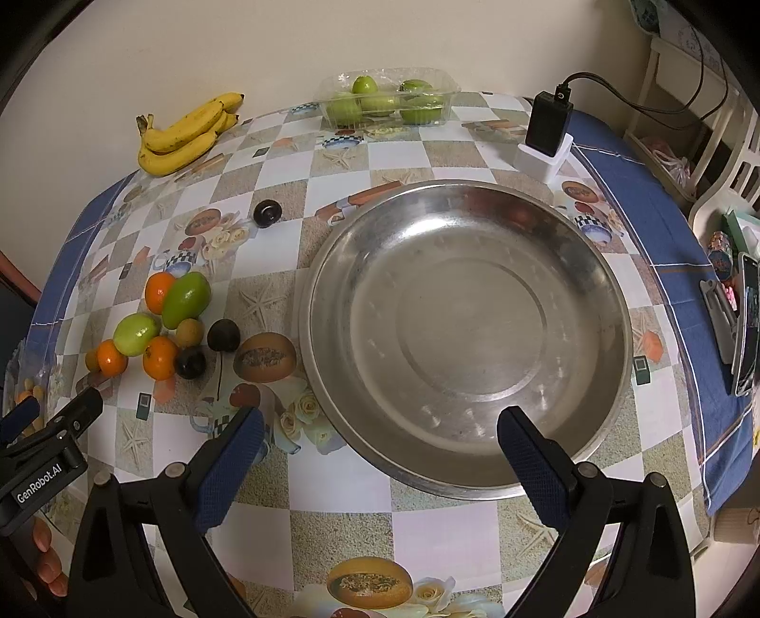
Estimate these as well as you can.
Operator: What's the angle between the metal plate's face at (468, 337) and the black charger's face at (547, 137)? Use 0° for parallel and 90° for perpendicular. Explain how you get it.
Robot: Normal (right, down, forward): (-0.08, -0.45, -0.89)
Other normal: (-0.58, 0.75, -0.31)
Result: 89°
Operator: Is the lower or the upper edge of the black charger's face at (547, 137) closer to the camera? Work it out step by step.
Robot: Normal (right, down, forward): (-0.58, 0.75, -0.31)
Result: Upper
